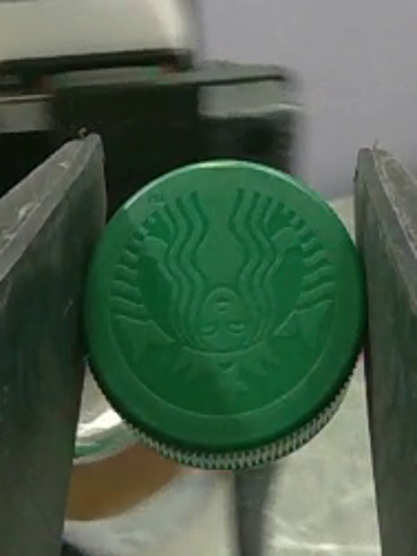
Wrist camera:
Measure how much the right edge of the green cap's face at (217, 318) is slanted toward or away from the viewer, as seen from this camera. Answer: Toward by 5 degrees.
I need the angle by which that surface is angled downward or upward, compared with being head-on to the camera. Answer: Up by 11 degrees.
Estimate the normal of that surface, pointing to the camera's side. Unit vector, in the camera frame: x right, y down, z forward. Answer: [-0.09, -0.23, -0.97]
